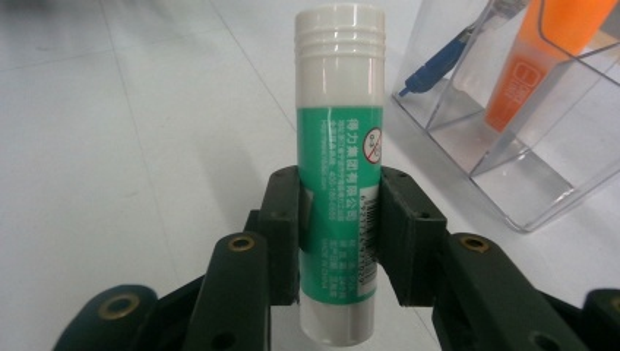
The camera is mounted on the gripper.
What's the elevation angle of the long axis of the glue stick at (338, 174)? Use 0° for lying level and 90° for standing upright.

44 degrees

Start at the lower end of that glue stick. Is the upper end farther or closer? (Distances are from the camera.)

closer

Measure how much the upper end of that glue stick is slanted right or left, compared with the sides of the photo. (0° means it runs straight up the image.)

right by 1 degree

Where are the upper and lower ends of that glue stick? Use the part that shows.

(339, 3) and (336, 346)

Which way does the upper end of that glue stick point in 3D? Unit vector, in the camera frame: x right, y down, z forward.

[0.00, -0.99, -0.14]

